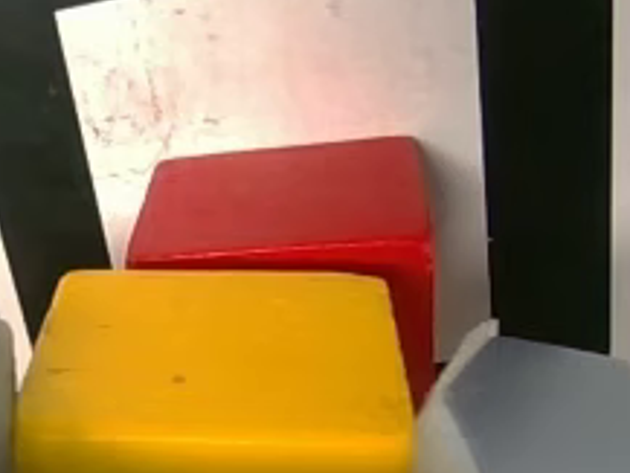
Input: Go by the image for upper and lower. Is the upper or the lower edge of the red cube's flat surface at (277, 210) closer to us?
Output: The lower edge.
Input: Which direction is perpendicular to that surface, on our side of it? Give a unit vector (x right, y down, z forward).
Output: [-0.05, -0.91, -0.41]
